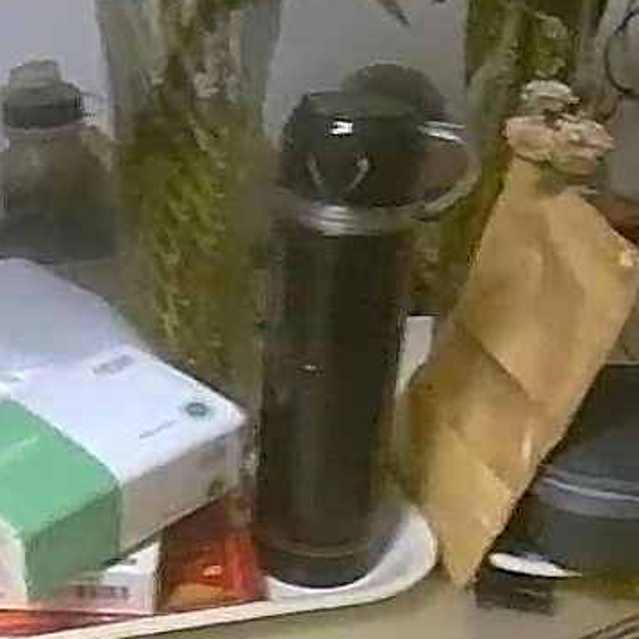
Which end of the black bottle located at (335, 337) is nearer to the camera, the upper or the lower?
the upper end

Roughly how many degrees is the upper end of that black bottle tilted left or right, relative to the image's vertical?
right by 8 degrees

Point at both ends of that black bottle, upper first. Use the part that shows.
(368, 91) and (301, 585)

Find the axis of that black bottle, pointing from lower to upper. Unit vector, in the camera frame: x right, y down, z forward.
[0.12, -0.90, -0.41]

